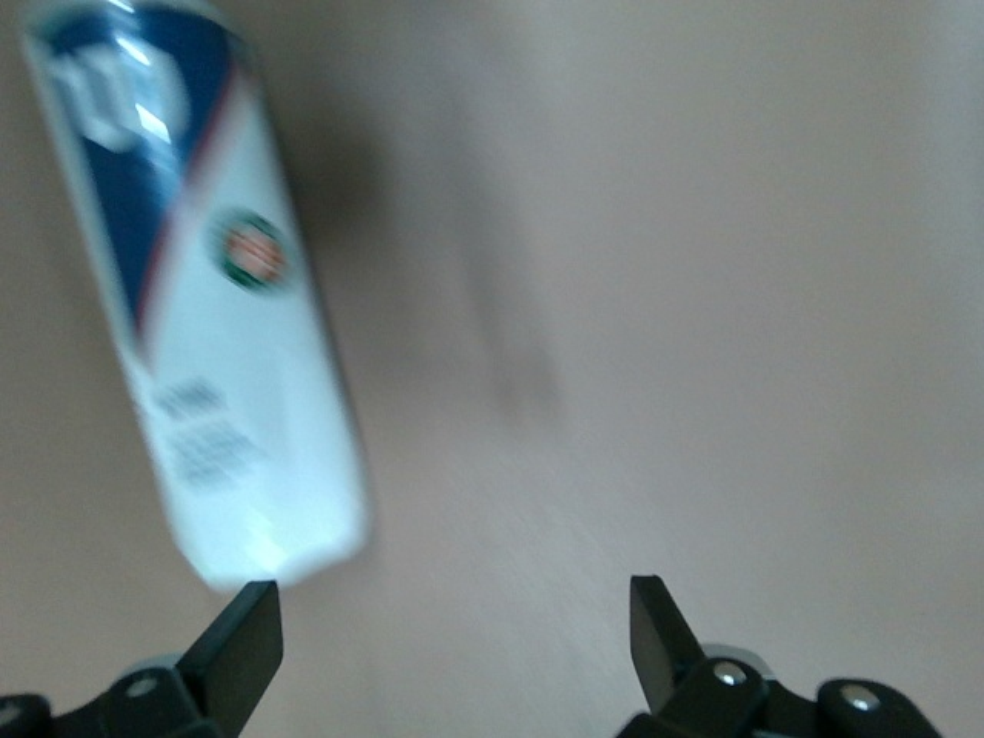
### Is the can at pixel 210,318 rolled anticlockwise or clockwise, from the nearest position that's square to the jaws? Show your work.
Ends: lower 288,583; upper 118,1
Axis, upper to lower (right, down, forward): (0.18, 0.96, 0.22)
Fingers: (0.00, -0.11, 0.99)
Result: Anticlockwise.

